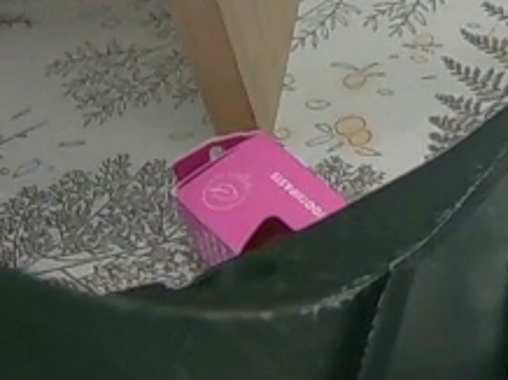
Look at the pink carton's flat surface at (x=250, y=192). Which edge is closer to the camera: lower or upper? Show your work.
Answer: Normal (right, down, forward): (-0.27, -0.56, -0.78)
Result: The lower edge
